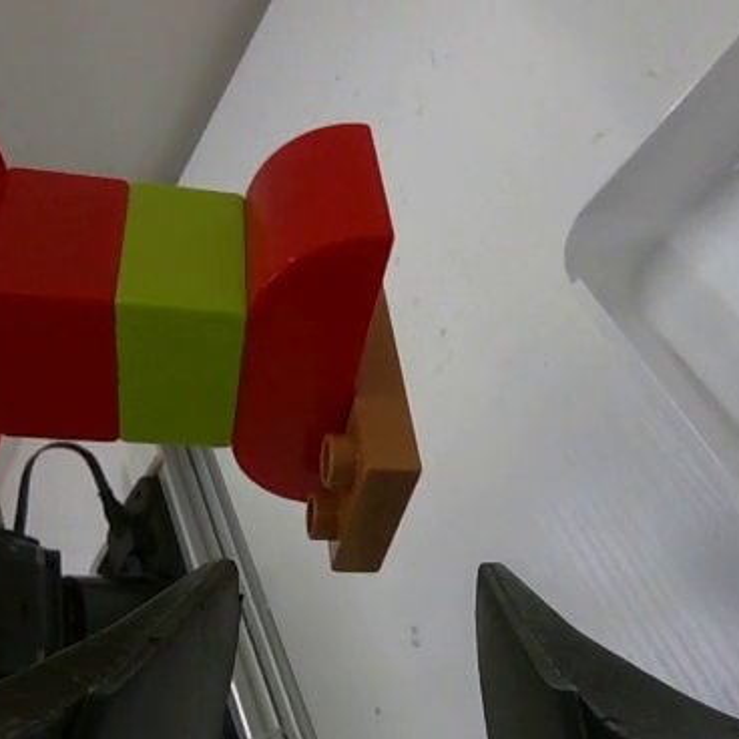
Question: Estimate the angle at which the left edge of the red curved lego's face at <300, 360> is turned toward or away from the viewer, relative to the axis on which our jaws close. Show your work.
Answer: Normal (right, down, forward): [0.12, 0.66, -0.75]
Line between the fingertips: [1.00, 0.00, -0.03]
Result: 8 degrees toward the viewer

